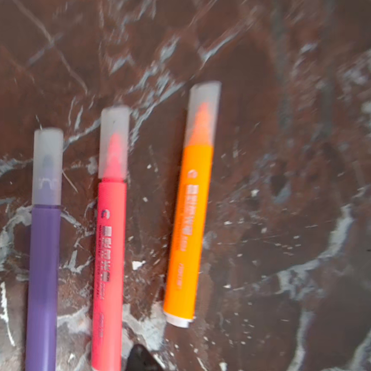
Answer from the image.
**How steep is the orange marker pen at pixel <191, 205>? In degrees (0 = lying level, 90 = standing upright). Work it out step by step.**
Ends: lower <176, 325>; upper <206, 81>
Axis, upper to lower (right, down, forward): (-0.11, 0.98, -0.18)
Up: (0.66, -0.06, -0.75)
Result: 1°

